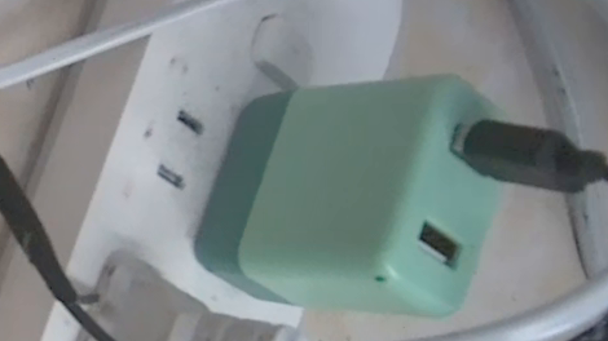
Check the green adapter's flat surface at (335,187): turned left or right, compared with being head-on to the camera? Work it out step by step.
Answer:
Normal (right, down, forward): x=-0.51, y=-0.40, z=-0.76
Result: Left.
